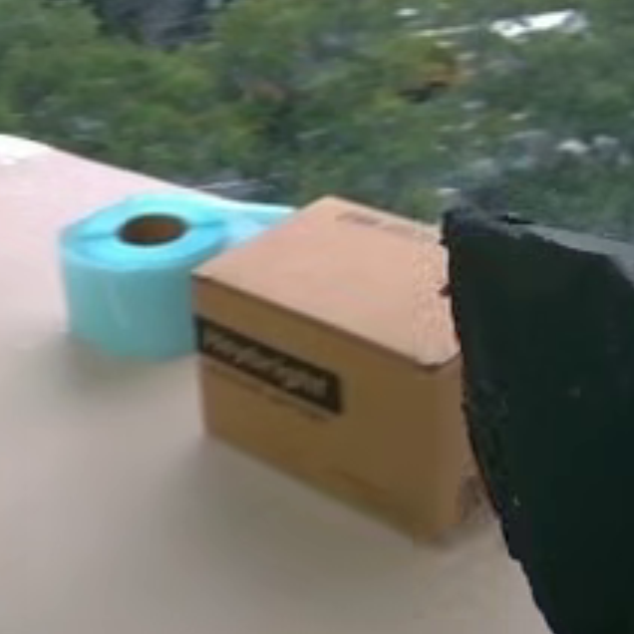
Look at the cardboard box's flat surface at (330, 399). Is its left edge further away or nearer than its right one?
Further away
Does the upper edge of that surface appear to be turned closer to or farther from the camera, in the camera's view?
Closer
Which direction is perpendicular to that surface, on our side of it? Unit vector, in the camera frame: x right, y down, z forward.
x=-0.63, y=0.36, z=-0.69
